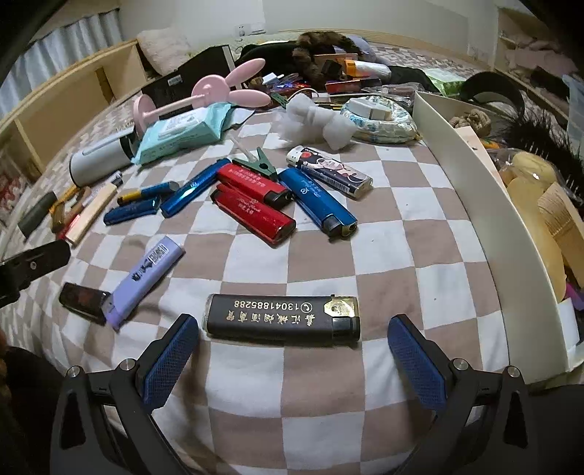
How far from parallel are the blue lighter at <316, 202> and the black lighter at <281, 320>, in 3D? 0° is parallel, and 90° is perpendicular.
60 deg.
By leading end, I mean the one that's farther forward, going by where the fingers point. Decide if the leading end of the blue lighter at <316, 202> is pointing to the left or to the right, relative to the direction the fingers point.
To the left.
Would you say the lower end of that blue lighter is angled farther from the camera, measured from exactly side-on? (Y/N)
N
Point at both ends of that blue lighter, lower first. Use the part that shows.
<350, 237> and <282, 168>
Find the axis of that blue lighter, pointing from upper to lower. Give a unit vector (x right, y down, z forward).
[0.47, 0.65, -0.59]
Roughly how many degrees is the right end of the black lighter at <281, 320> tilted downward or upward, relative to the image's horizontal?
1 deg downward.
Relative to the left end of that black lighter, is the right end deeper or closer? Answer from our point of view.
Closer.
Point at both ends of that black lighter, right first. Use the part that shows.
<360, 318> and <203, 316>
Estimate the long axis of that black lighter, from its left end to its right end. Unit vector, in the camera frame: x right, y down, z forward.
[0.99, -0.03, -0.10]
